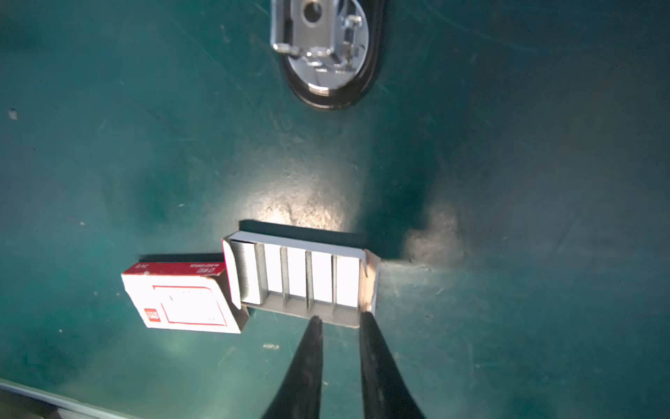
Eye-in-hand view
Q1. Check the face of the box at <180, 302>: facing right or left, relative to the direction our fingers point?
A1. left

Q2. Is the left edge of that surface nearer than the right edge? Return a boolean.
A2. false

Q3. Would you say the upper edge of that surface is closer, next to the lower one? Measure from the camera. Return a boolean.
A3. true

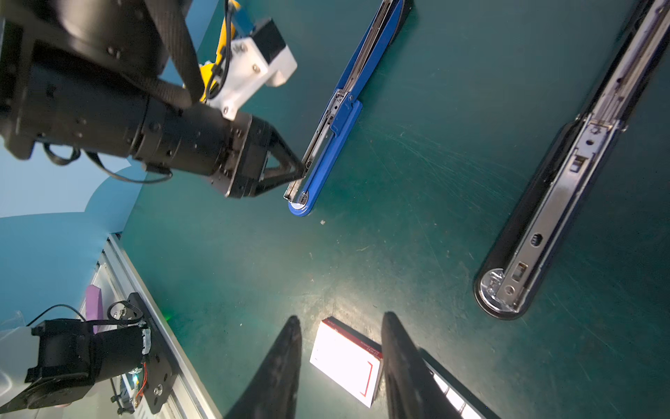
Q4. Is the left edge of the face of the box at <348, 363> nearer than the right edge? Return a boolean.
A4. false

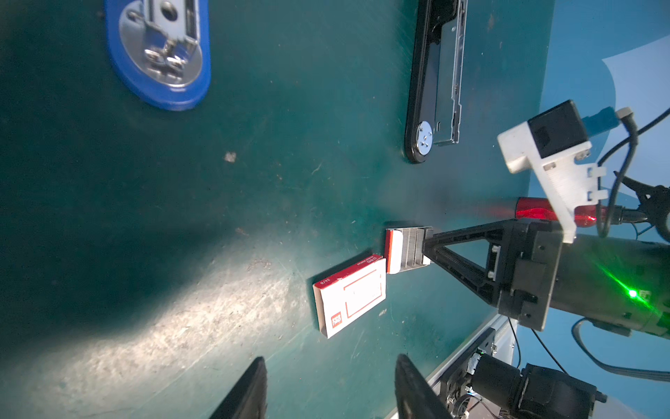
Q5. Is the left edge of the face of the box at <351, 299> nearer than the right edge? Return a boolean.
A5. true

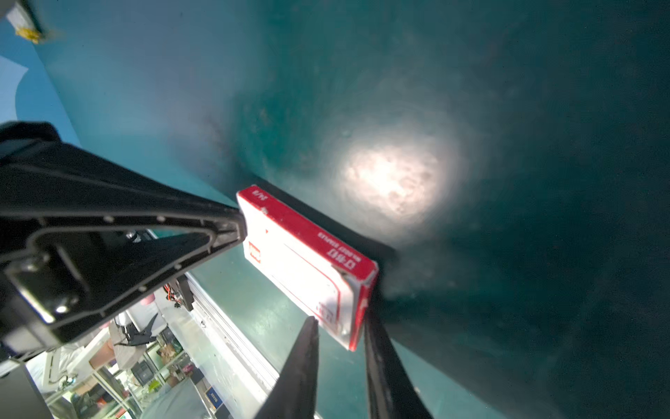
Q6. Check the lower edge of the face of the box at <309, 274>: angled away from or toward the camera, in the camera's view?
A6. away

